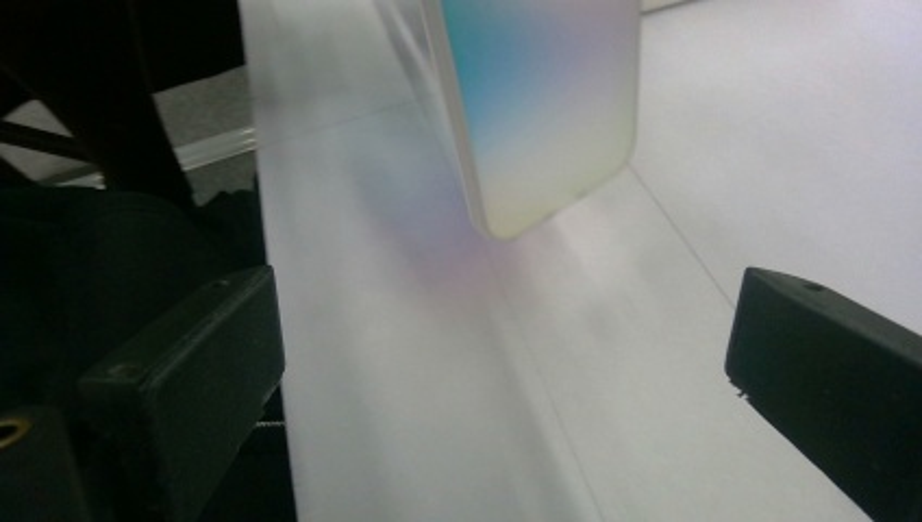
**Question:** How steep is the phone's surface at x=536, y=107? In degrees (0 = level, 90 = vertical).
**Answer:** 72°

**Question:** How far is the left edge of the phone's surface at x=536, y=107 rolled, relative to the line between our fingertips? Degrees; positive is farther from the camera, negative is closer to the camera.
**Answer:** -33

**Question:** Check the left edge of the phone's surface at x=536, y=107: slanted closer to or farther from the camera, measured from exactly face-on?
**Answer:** closer

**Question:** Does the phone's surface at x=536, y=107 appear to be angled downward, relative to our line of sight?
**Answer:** yes

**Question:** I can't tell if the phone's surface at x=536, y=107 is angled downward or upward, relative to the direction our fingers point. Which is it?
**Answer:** down

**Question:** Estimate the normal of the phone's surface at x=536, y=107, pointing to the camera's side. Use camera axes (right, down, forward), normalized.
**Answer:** [0.55, 0.45, -0.70]

